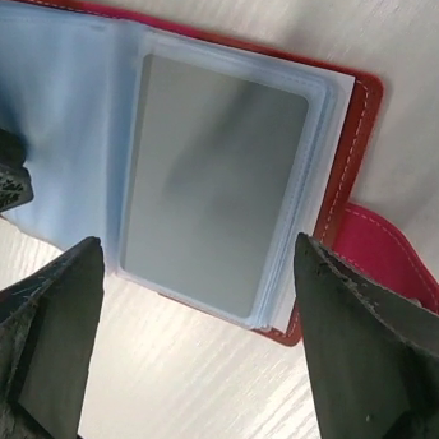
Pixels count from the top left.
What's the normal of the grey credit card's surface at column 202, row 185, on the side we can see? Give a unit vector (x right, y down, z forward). x=-0.37, y=0.43, z=-0.82
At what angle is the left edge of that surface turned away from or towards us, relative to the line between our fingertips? away from us by 23 degrees
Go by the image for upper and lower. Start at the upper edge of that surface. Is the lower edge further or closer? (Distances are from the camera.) further
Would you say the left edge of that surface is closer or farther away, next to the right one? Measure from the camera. farther away
